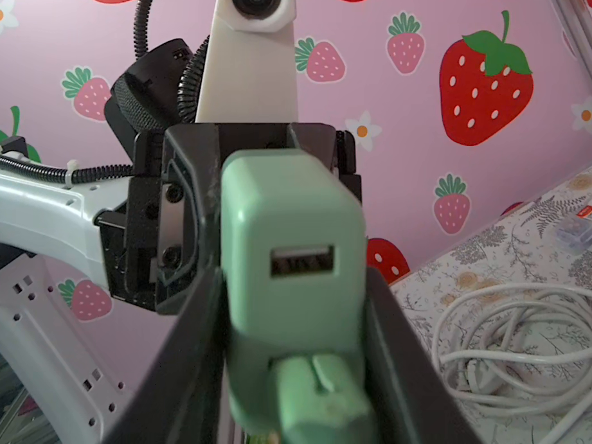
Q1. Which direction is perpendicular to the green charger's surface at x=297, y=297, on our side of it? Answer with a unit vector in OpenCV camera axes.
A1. x=0.11, y=0.36, z=-0.93

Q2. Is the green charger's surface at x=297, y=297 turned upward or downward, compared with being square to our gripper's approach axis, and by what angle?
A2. 26° up

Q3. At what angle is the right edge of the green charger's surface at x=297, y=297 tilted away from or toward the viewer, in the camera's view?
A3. 8° away

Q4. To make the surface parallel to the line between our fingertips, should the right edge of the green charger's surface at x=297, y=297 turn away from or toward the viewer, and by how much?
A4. turn it 6° toward the viewer

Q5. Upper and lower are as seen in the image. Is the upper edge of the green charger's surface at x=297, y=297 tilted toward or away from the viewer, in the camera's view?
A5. toward

